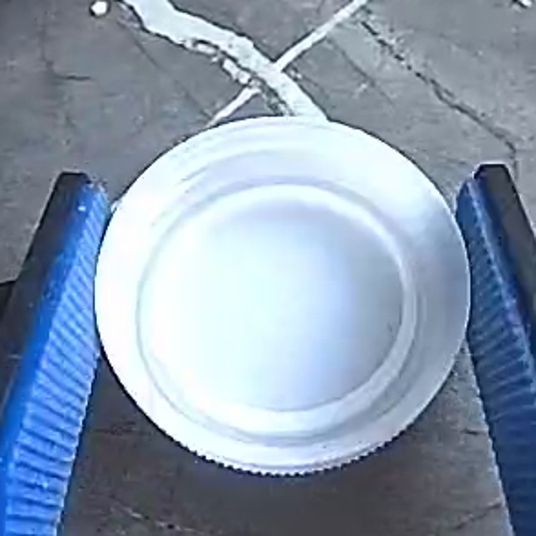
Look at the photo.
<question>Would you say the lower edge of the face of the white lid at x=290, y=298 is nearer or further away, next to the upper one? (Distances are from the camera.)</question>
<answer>nearer</answer>
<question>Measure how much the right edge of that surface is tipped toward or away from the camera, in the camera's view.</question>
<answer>toward by 6°</answer>
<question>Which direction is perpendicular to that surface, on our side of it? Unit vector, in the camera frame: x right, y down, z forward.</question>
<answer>[-0.12, -0.20, -0.97]</answer>
